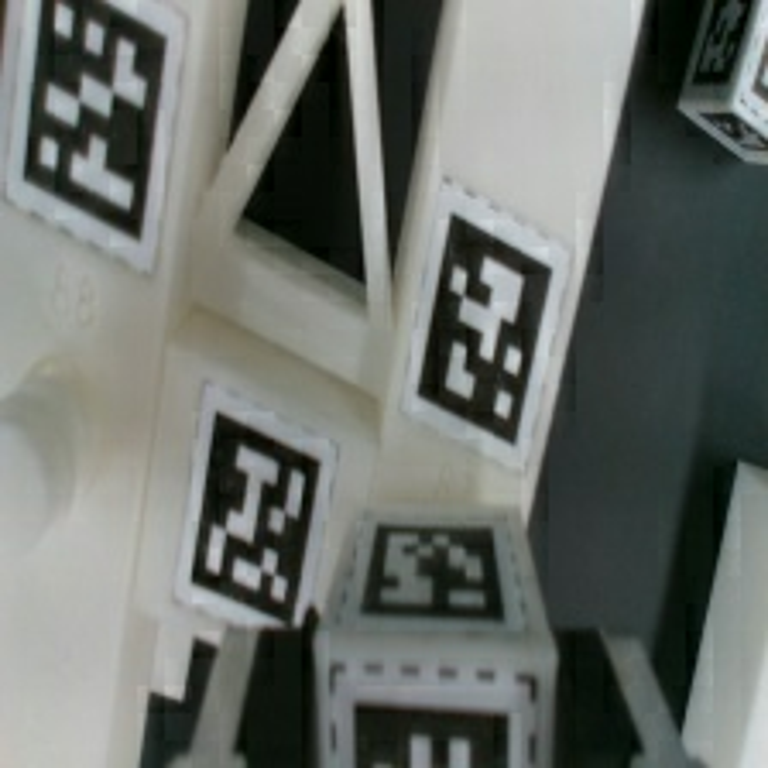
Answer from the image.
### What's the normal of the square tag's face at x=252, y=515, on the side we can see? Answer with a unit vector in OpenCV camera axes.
(0.02, 0.26, -0.97)

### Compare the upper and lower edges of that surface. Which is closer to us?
the upper edge

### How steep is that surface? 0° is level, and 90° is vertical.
2 degrees

